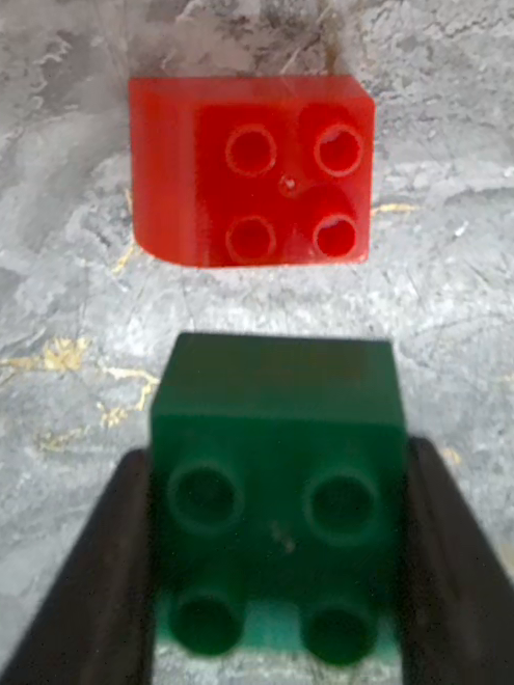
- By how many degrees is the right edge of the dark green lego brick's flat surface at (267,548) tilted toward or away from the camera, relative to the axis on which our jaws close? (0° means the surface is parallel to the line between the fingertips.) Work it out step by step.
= Normal (right, down, forward): (-0.08, 0.38, -0.92)
Line between the fingertips: (1.00, 0.00, -0.03)
Result: Toward the camera by 3 deg
